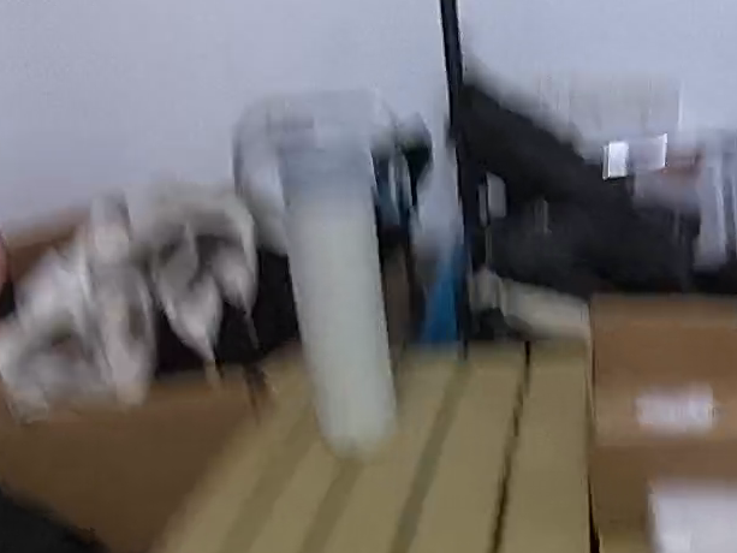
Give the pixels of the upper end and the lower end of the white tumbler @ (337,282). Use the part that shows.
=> (319,111) and (364,454)
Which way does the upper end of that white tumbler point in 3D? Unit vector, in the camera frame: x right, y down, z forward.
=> (-0.14, -0.96, -0.26)
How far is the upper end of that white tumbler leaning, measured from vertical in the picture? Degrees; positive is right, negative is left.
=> -7
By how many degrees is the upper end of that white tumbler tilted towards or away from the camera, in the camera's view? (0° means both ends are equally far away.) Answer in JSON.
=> {"direction": "towards", "degrees": 16}
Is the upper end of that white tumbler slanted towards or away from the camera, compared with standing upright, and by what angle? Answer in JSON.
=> {"direction": "none", "degrees": 0}
